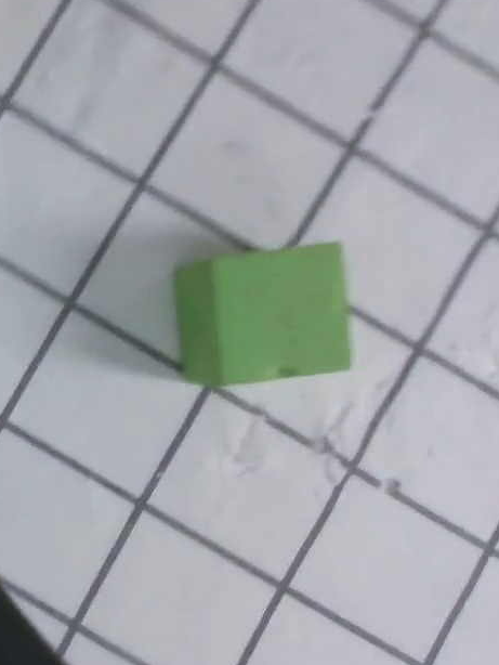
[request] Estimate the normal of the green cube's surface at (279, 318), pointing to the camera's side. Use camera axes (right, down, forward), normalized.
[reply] (0.32, -0.02, -0.95)
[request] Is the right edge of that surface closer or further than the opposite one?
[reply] Further.
